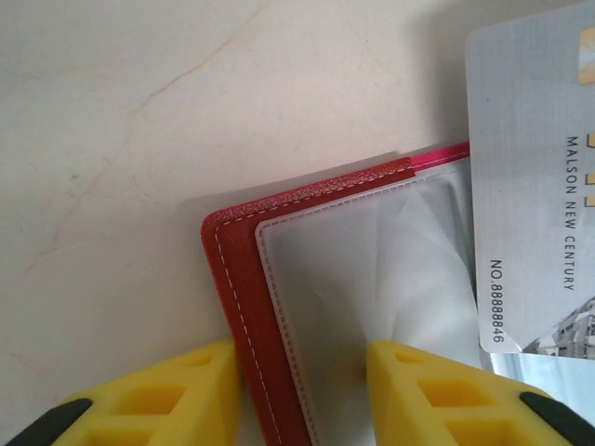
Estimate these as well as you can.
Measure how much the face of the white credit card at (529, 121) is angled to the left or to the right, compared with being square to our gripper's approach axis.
left by 24°
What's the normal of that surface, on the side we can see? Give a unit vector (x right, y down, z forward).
(-0.41, 0.27, -0.87)
